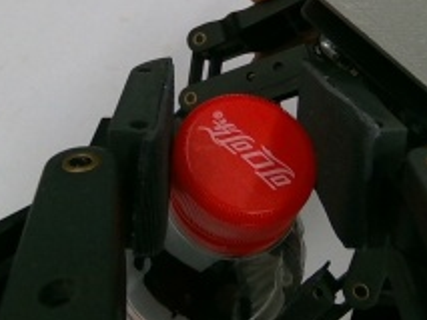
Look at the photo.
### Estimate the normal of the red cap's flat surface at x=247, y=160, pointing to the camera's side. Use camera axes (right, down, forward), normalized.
x=0.15, y=-0.46, z=-0.88

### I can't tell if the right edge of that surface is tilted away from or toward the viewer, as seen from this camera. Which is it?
Away from the viewer.

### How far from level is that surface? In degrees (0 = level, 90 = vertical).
3°.

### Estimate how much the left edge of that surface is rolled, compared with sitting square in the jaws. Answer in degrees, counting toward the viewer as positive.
8

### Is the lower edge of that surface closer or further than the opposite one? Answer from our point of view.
Closer.

